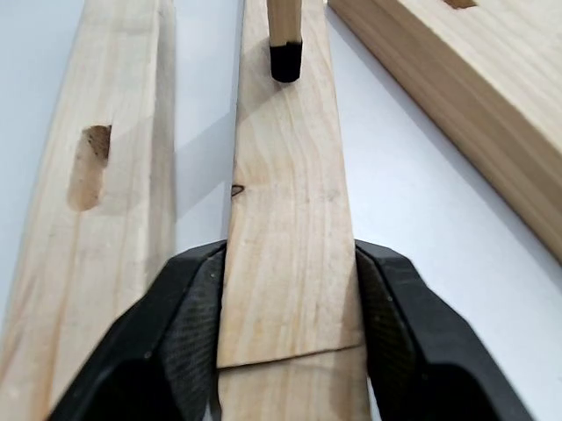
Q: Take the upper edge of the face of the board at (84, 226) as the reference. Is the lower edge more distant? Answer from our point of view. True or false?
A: False
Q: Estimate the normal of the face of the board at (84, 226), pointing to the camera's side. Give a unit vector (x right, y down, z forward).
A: (0.00, -0.45, -0.89)
